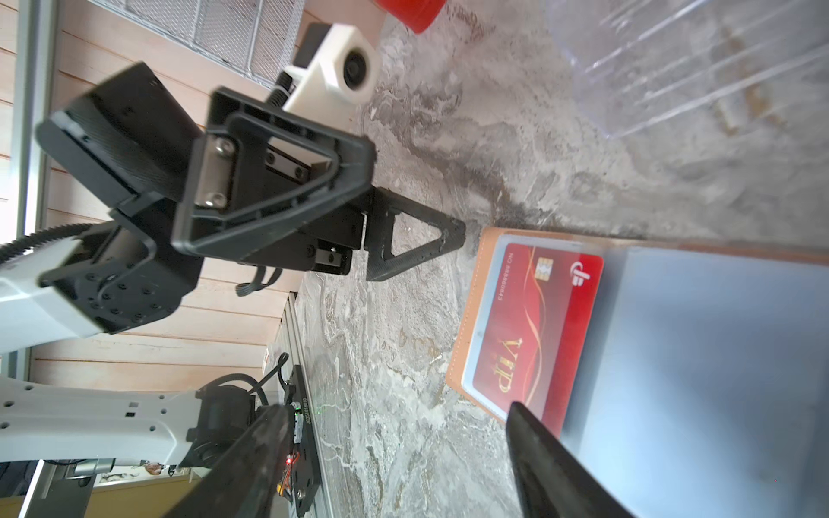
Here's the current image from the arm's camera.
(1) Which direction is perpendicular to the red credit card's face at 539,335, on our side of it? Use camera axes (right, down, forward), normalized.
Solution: x=-0.81, y=-0.20, z=-0.55
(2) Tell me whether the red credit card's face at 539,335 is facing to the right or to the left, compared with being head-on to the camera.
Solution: Left.
